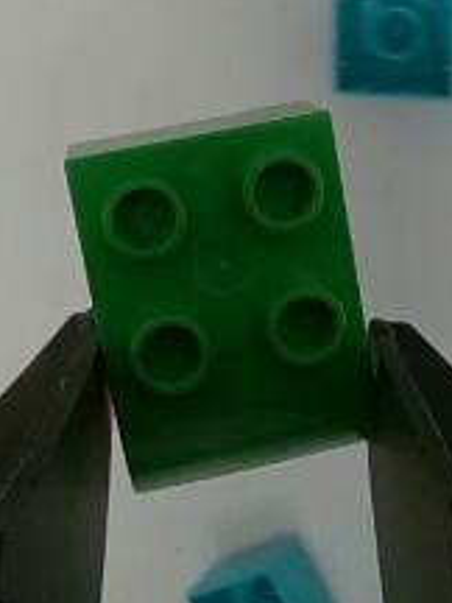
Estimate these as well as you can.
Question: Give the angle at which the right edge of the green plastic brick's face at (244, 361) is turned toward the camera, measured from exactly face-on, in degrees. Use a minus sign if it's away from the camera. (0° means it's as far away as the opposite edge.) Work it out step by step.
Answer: Normal (right, down, forward): (0.04, 0.20, -0.98)
Result: -4

